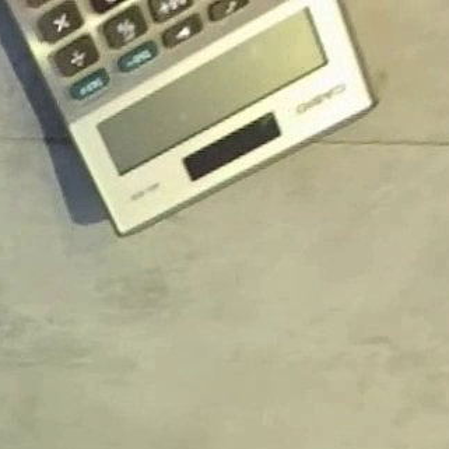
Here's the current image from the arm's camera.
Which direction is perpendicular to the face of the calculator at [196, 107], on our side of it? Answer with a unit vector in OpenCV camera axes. (0.19, 0.33, -0.92)
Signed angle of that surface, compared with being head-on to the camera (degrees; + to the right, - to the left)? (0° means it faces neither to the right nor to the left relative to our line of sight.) 10
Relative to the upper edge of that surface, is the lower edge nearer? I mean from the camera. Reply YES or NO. NO
